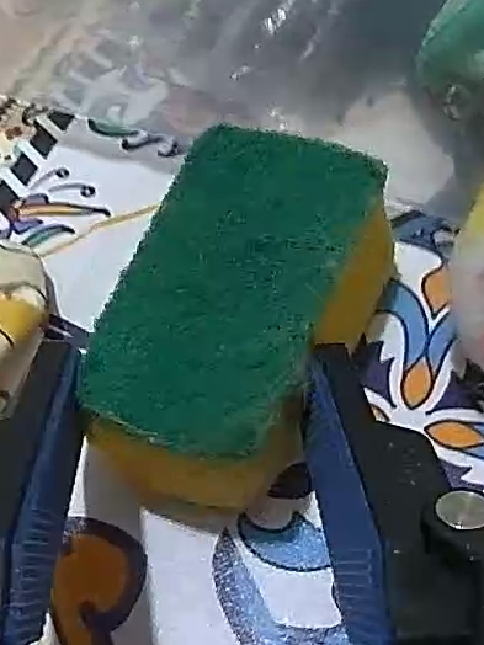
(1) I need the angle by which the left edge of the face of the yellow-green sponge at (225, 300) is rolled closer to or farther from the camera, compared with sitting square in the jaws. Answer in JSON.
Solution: {"direction": "farther", "degrees": 9}
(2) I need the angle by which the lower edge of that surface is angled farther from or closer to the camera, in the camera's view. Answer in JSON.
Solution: {"direction": "closer", "degrees": 27}
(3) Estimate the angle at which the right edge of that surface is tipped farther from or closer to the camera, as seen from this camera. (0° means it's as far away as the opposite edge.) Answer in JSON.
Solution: {"direction": "closer", "degrees": 7}
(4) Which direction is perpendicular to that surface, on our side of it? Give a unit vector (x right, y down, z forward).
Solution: (-0.08, -0.43, -0.90)
